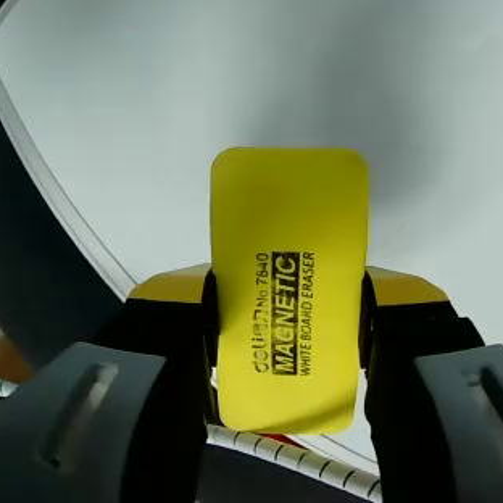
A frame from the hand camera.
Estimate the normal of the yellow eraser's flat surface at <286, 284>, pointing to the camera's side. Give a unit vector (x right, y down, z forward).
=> (-0.12, 0.14, -0.98)
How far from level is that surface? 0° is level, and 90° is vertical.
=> 7 deg.
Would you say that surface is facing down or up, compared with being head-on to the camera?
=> Down.
